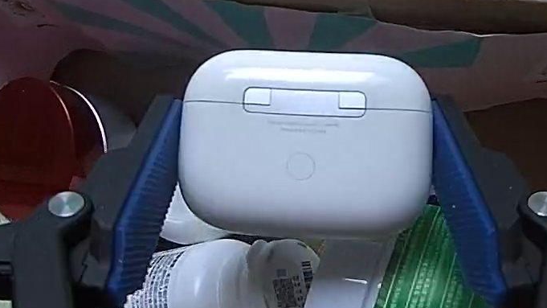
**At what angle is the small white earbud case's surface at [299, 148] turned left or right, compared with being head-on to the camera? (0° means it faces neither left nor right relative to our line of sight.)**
left by 4 degrees

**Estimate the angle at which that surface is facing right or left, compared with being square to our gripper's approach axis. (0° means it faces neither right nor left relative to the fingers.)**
left by 4 degrees

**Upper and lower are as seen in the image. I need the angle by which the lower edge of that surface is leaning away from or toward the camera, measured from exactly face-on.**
away by 3 degrees

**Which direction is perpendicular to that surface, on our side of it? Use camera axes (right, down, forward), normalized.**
[-0.12, 0.06, -0.99]

